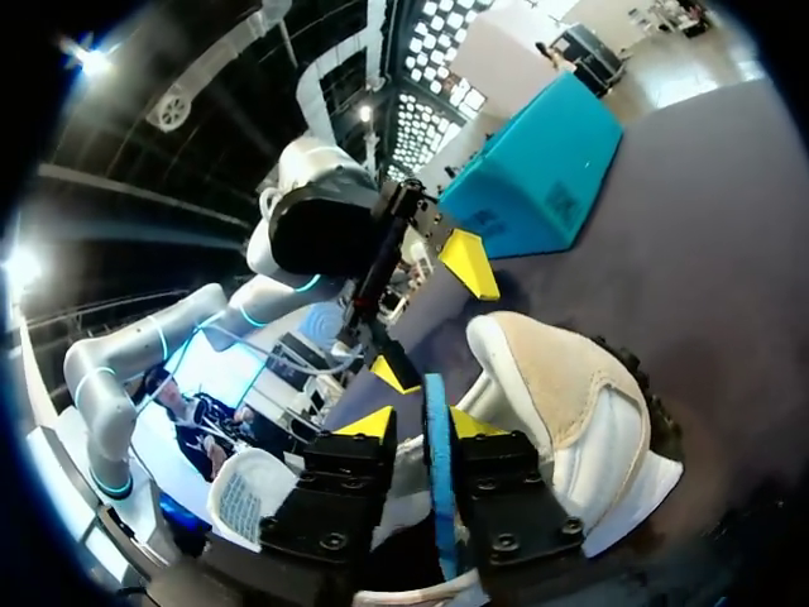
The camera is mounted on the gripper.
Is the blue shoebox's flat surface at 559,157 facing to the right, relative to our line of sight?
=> yes
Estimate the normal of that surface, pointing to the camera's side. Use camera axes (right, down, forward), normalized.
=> [0.16, 0.10, -0.98]
